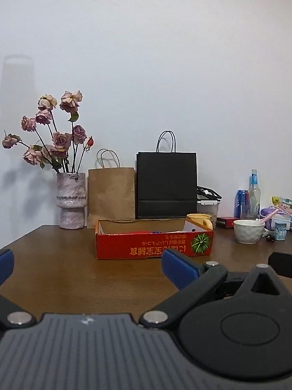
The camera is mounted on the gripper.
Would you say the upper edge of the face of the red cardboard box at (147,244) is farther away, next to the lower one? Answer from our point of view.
No
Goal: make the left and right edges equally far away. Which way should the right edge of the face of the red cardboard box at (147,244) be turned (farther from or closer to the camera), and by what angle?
Turn it closer to the camera by 12°
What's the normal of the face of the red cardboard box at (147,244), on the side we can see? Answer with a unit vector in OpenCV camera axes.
[0.20, 0.10, -0.97]
